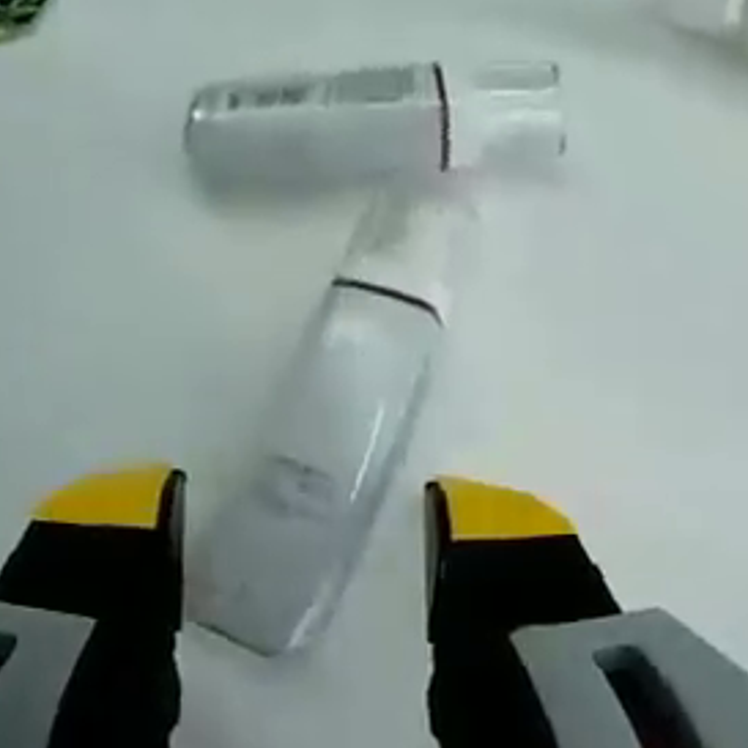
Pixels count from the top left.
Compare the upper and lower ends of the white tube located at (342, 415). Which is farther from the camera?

upper

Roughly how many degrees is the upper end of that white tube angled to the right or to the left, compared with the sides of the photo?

21 degrees right

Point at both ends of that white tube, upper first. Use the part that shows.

(428, 175) and (244, 646)

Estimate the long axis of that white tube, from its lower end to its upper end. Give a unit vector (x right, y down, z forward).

[0.31, -0.87, 0.38]

